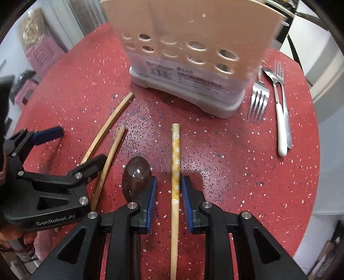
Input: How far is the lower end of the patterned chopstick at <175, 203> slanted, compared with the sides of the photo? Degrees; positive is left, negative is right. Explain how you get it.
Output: Ends: lower <173, 279>; upper <175, 123>
Result: 1
